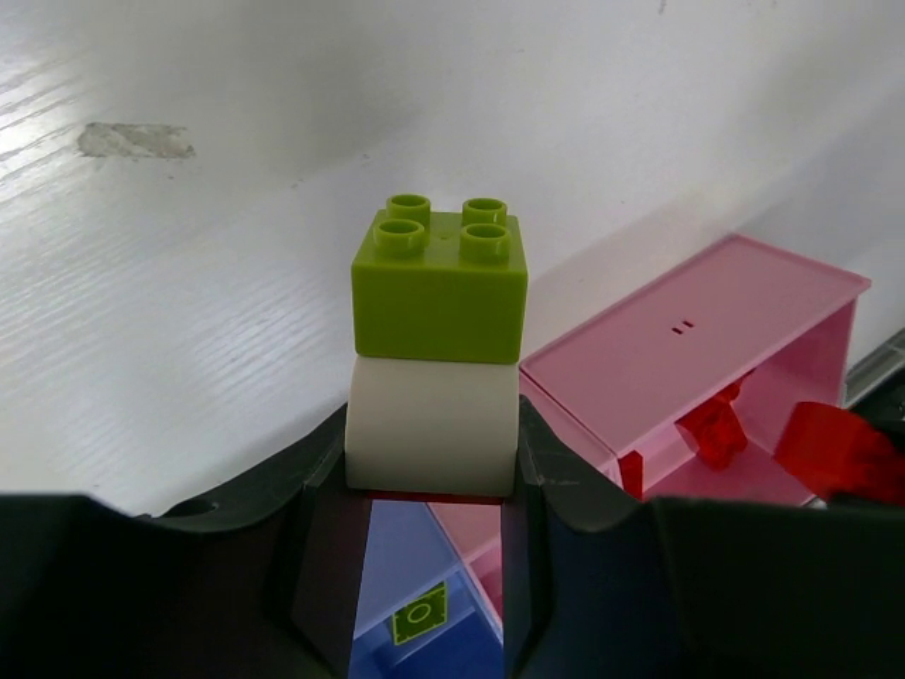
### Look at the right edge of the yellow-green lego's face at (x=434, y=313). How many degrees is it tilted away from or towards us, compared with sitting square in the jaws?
Towards us by 1 deg.

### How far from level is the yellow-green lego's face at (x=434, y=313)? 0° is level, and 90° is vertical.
28 deg.

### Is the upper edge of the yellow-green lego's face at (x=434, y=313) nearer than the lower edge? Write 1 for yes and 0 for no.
1

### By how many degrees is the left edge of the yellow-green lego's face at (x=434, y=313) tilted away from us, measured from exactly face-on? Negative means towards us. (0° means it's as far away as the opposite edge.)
3

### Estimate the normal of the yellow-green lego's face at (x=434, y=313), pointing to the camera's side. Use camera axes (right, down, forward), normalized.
x=-0.02, y=0.47, z=-0.88

